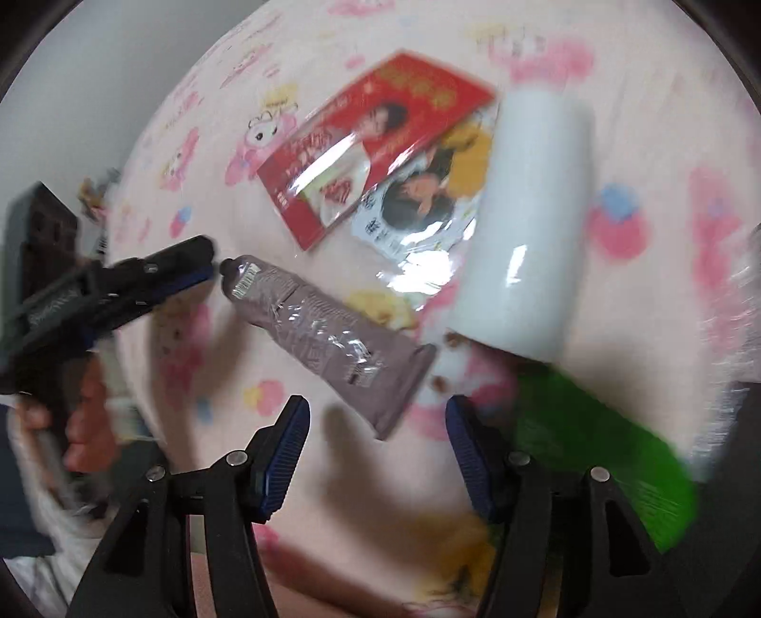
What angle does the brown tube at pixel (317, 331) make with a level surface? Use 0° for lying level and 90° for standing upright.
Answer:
5 degrees
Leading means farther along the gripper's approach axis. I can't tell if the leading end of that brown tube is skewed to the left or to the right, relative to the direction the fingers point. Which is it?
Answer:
to the left
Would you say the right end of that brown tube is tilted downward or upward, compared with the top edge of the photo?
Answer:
downward
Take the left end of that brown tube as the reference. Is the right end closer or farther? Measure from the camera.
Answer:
closer
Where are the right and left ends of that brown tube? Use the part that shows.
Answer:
(415, 397) and (223, 262)
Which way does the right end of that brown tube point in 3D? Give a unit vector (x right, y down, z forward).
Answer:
x=0.82, y=0.49, z=-0.31
